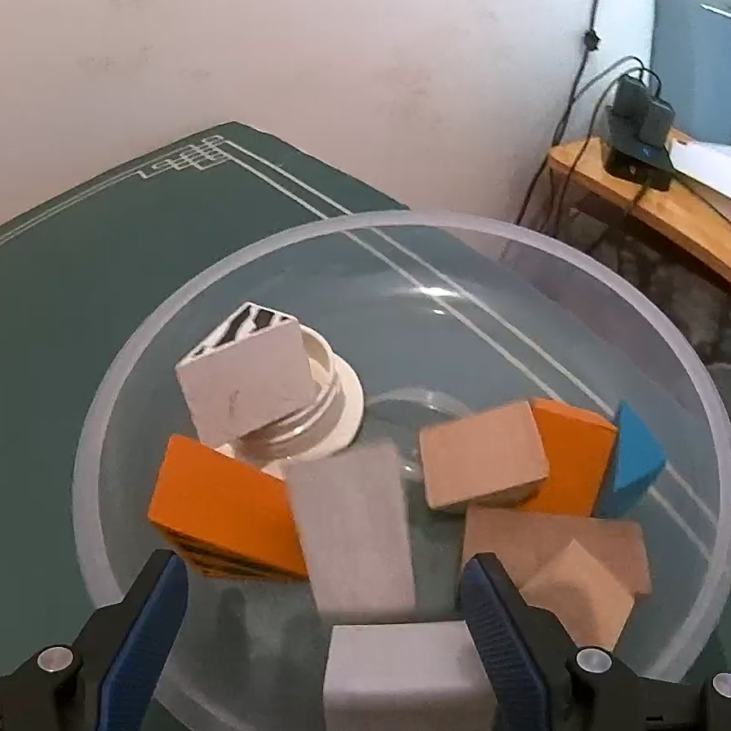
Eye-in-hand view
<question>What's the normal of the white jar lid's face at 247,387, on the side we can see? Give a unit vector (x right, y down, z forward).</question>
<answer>x=0.58, y=0.19, z=-0.79</answer>
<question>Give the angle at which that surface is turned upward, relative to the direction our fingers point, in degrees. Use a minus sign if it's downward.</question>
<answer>-4</answer>
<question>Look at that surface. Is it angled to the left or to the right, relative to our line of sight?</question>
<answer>Right</answer>
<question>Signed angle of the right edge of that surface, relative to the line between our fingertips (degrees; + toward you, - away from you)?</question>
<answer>-30</answer>
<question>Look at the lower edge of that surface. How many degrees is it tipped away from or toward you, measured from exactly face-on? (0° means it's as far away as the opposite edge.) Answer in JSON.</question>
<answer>{"direction": "away", "degrees": 14}</answer>
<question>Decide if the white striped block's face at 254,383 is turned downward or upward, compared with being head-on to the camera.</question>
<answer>Down</answer>
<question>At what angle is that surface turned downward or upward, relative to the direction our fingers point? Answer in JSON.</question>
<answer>{"direction": "down", "degrees": 4}</answer>
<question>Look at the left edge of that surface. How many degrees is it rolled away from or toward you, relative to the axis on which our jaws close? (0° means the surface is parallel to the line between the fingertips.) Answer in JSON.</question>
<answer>{"direction": "toward", "degrees": 30}</answer>
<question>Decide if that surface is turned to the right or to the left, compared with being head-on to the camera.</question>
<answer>Right</answer>
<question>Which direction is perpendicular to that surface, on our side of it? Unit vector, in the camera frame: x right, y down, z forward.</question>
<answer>x=0.58, y=0.19, z=-0.79</answer>
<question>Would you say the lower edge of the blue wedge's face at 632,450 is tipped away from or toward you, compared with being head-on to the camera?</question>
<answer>Toward</answer>
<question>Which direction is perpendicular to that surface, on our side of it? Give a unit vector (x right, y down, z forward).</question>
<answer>x=0.02, y=-0.64, z=-0.77</answer>
